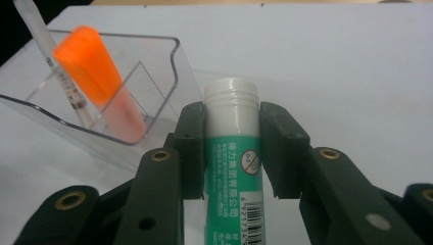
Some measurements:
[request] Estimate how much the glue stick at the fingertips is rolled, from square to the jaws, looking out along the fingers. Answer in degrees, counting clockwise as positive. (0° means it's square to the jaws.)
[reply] -1
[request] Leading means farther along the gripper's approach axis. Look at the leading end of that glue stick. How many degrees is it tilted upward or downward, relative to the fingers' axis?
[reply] Upward by 55°.
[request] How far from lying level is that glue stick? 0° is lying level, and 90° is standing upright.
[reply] 16°.
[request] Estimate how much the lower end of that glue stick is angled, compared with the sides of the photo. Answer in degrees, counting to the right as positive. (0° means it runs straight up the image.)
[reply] 2
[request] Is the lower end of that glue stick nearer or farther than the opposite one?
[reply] Nearer.
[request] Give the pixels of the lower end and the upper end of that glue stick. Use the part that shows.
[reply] (237,244) and (230,78)
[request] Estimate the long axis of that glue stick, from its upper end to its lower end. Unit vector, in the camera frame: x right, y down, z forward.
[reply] x=0.01, y=0.95, z=-0.30
